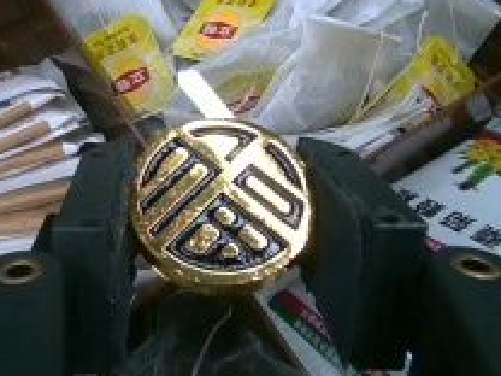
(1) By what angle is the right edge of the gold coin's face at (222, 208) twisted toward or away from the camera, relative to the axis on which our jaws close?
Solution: 5° toward
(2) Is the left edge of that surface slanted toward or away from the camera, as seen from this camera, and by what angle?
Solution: 1° toward
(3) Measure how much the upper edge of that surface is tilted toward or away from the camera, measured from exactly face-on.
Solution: 24° away
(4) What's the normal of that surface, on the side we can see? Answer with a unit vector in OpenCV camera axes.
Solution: (0.06, -0.45, -0.89)
